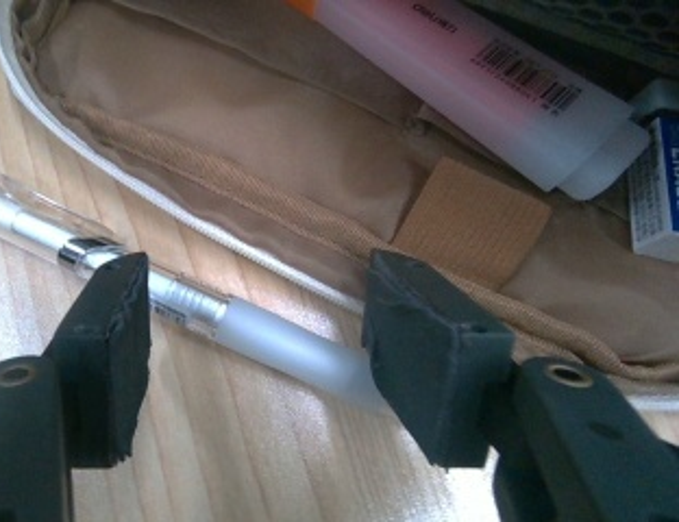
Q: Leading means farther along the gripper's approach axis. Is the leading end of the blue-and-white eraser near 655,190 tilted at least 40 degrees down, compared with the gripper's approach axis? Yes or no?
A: No.
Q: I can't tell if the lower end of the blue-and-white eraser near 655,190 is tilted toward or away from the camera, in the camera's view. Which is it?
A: Toward.
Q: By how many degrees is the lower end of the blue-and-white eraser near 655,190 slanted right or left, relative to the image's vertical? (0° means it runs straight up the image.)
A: 3 degrees left.
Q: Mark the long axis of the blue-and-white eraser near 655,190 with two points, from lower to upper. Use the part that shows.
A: 652,262 and 659,116
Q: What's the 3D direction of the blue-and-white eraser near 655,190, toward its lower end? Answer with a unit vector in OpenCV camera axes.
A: (-0.14, 0.97, -0.20)
